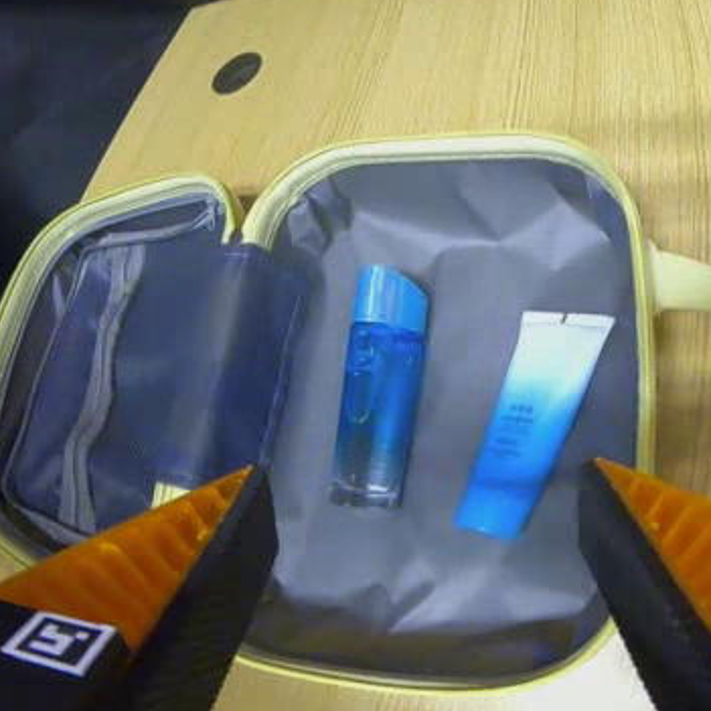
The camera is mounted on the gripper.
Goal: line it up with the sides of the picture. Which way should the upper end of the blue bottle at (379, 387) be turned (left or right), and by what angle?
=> turn it left by 7 degrees
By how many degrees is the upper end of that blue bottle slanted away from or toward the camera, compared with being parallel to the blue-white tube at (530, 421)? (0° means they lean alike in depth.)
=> toward by 2 degrees
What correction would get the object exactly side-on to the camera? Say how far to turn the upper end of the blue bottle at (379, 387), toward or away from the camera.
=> turn it toward the camera by 5 degrees
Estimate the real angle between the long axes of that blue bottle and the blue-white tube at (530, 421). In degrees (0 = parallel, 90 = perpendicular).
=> 14 degrees
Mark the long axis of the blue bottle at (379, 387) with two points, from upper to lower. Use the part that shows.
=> (395, 267) and (363, 506)
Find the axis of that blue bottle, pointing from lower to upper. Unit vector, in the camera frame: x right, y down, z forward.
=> [0.13, -0.98, 0.13]
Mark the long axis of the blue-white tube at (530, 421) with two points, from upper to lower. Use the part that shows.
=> (568, 306) and (486, 535)
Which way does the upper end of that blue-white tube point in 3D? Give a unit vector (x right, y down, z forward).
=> [0.36, -0.92, 0.16]
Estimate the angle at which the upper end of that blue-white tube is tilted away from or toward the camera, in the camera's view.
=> away by 8 degrees
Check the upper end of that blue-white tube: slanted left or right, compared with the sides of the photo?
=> right
